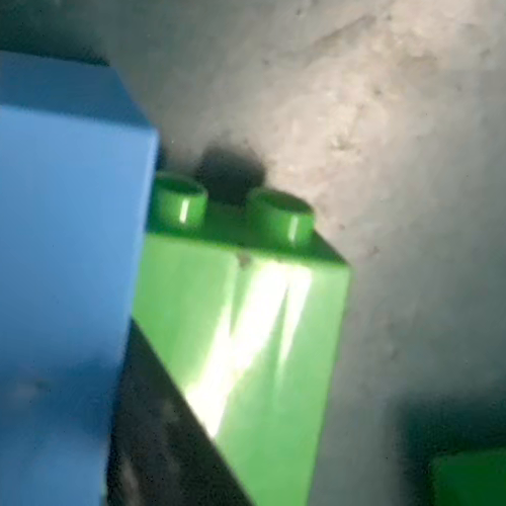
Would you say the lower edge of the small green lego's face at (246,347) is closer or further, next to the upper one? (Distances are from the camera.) further
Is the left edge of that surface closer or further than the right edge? closer
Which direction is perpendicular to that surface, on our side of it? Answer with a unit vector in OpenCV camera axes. [0.34, 0.43, -0.84]
